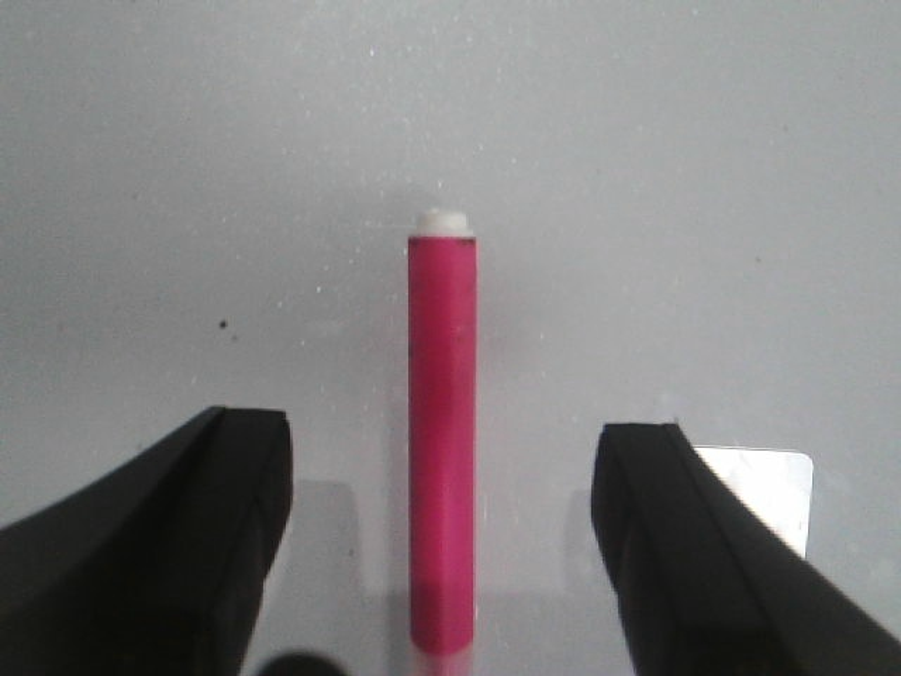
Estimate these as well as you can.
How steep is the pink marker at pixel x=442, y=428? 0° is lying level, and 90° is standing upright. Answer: 2°.
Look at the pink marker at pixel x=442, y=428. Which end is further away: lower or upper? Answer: The lower end.
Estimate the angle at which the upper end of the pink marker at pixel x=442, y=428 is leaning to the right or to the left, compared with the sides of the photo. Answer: 0°.
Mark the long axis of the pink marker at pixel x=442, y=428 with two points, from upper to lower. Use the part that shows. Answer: x=442, y=210 and x=442, y=675
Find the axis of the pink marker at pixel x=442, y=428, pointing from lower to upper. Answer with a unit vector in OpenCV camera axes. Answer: (0.00, -0.99, -0.14)
